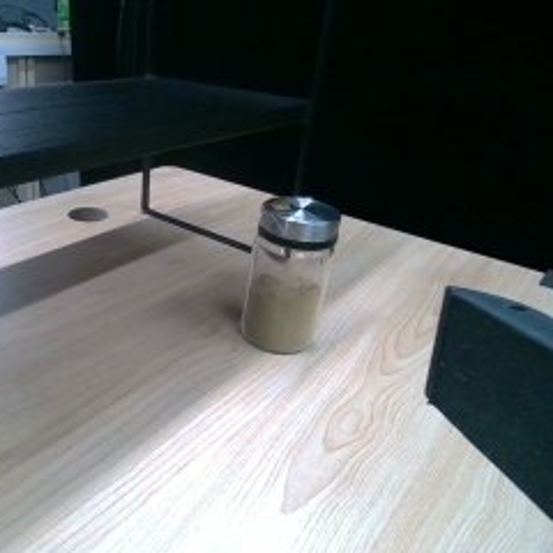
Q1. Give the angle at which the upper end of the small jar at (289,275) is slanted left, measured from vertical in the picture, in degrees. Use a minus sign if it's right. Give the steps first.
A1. Ends: upper (304,197); lower (273,351)
Result: -12

